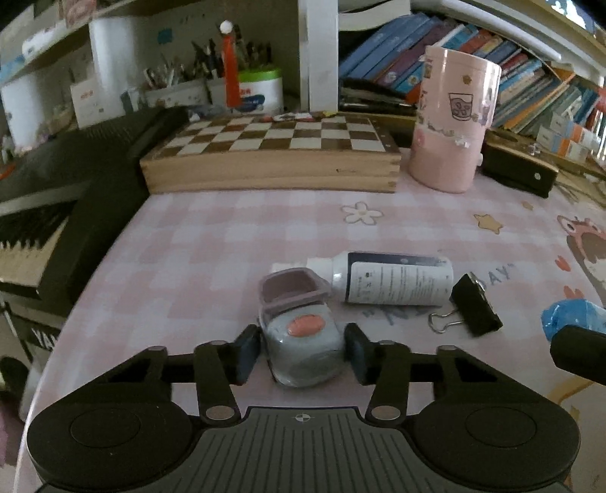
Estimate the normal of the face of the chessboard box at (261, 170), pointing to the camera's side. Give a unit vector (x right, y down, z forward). [-0.07, 0.59, -0.81]
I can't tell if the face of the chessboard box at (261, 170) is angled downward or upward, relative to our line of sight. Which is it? down
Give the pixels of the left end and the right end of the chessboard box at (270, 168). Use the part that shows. (141, 174) and (400, 175)
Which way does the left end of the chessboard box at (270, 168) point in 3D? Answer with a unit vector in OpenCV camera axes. [-1.00, -0.05, 0.07]
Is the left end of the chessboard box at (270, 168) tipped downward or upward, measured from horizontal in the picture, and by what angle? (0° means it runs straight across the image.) 0°
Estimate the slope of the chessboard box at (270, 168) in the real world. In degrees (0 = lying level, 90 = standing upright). 1°
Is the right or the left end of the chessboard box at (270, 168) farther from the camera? left
